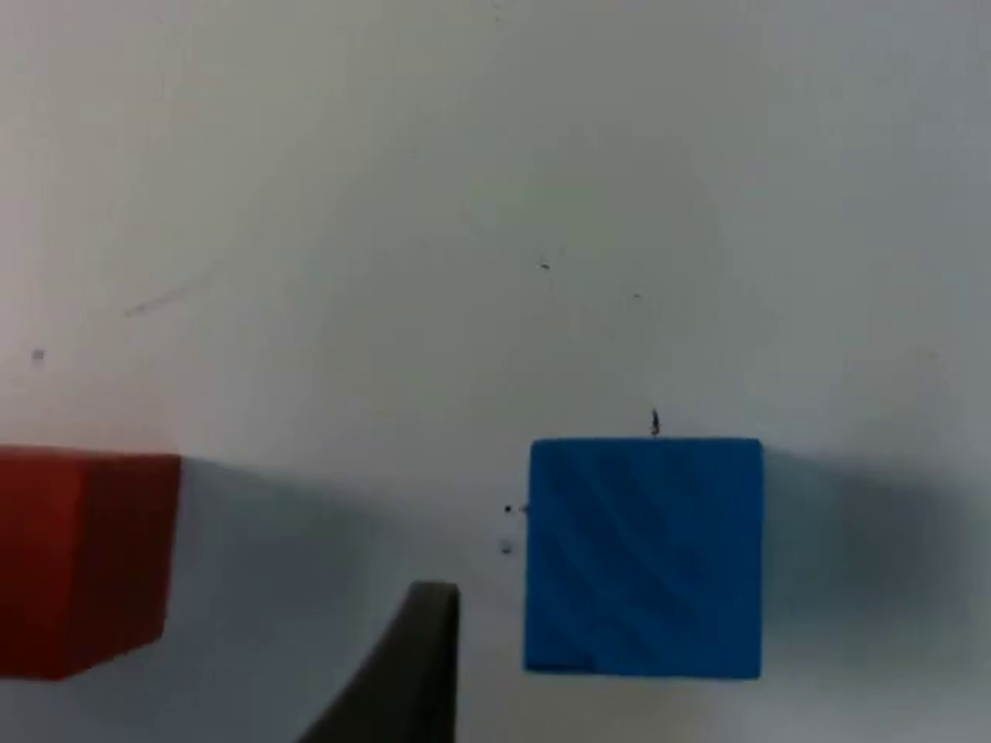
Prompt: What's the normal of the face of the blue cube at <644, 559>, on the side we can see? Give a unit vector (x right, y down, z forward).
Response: (-0.09, -0.15, -0.98)

